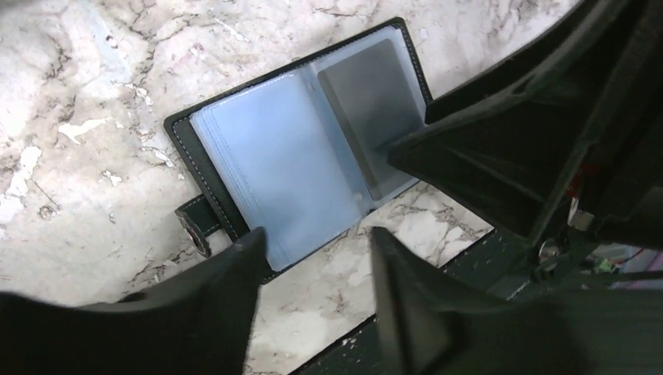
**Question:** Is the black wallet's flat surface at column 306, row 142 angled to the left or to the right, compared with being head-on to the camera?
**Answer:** right

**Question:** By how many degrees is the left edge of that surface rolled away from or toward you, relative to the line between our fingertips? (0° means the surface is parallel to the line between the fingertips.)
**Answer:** toward by 25 degrees

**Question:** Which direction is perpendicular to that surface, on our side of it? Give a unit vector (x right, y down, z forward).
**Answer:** [0.42, 0.08, -0.90]

